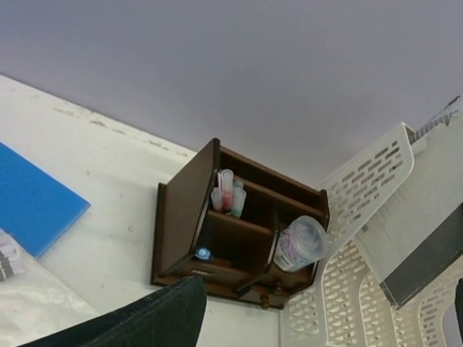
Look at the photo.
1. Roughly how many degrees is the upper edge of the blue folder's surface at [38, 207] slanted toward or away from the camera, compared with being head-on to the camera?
away by 30 degrees
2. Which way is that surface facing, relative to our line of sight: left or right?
right
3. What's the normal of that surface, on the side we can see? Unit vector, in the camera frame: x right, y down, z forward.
[0.50, -0.53, -0.68]
